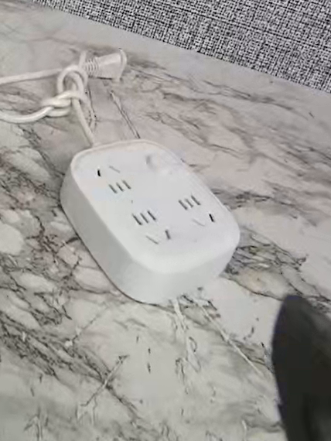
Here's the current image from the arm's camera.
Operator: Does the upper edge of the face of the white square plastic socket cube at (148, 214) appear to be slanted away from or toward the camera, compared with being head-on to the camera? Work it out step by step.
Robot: Normal (right, down, forward): [0.40, -0.67, -0.63]
Result: away
